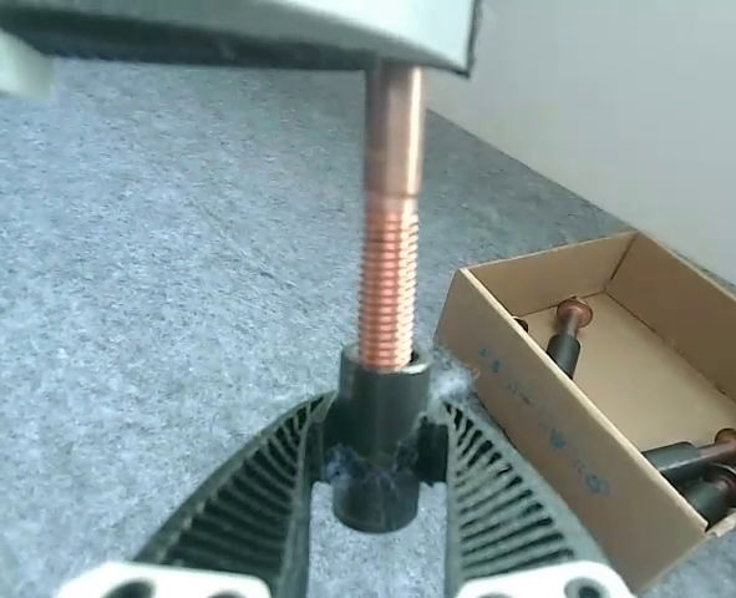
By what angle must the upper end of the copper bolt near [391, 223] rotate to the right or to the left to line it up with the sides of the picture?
Turn it to the left by 2 degrees.
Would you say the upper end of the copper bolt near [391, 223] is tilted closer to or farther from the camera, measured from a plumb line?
Farther from the camera.
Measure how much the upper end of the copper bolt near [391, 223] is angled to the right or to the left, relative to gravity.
To the left by 11 degrees.
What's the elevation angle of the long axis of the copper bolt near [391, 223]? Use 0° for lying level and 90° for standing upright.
63 degrees.
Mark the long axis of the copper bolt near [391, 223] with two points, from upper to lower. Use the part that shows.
[397, 64] and [386, 370]
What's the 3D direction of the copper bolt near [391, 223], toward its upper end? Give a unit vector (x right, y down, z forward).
[0.02, -0.97, -0.24]
